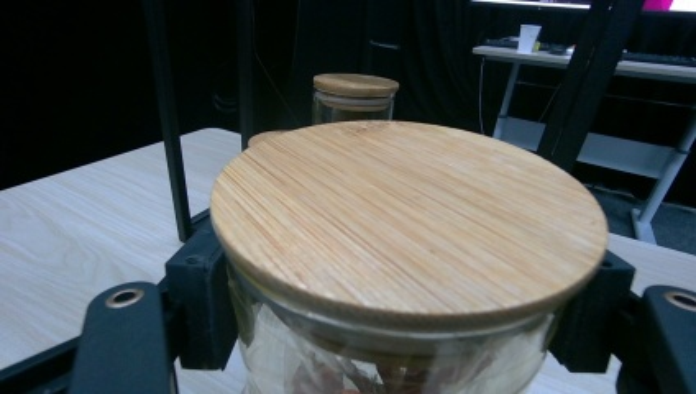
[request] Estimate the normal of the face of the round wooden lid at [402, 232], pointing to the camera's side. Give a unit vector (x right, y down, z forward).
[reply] (0.03, -0.85, -0.53)
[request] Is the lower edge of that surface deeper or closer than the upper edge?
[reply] Closer.
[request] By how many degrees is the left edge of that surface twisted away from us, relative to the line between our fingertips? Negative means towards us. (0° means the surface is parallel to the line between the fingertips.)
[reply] -1
